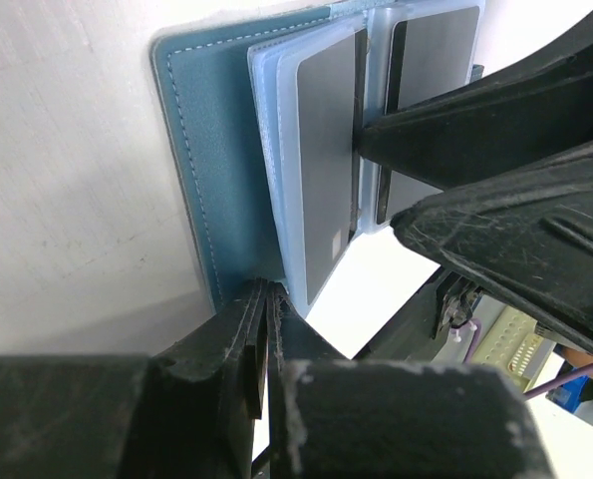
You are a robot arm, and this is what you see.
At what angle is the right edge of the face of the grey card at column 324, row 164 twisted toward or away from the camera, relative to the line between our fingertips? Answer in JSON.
{"direction": "away", "degrees": 59}

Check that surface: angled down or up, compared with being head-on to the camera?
Down

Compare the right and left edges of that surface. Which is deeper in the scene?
The right edge

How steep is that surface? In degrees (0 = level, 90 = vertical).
15°

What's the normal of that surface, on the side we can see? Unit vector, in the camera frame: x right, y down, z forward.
[0.87, 0.25, -0.42]

